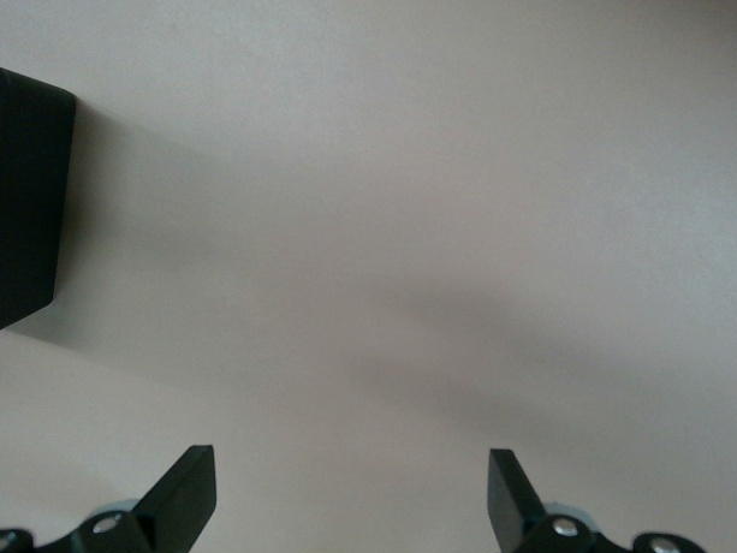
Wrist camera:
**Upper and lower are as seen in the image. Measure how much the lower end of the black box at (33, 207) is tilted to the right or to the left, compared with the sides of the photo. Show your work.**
Ends: lower (21, 329); upper (45, 81)
Result: Left by 5°

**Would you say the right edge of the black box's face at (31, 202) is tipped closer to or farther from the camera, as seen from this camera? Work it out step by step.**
Normal (right, down, forward): (0.96, 0.25, 0.10)
Result: Farther

